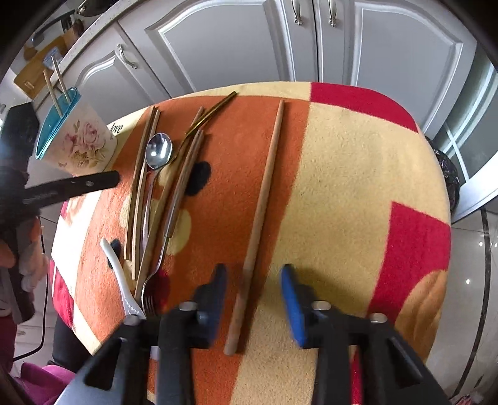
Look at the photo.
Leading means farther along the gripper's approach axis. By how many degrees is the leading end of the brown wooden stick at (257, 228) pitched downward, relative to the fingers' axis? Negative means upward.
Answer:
-61
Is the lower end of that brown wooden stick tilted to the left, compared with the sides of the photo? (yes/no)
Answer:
Yes.
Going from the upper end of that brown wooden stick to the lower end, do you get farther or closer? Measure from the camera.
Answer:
Closer.
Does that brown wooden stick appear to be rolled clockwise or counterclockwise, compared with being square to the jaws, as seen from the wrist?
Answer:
Clockwise.
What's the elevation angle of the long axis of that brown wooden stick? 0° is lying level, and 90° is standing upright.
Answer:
0 degrees.
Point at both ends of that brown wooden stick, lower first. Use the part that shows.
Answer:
(229, 355) and (282, 100)
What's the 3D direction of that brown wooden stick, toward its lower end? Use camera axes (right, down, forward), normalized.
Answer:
[-0.21, 0.92, -0.33]
